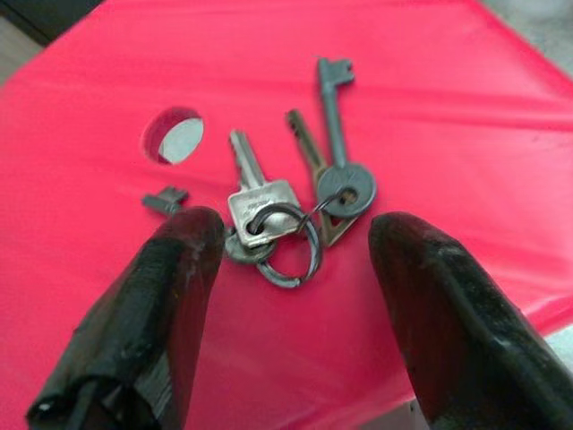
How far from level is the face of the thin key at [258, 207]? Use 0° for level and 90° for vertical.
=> 15 degrees
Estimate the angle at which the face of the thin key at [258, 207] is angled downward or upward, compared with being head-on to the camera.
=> up by 32 degrees
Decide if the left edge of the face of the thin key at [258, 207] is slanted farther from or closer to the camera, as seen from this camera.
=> farther
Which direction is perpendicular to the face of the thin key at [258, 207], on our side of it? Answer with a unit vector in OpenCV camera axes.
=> x=-0.10, y=-0.50, z=-0.86
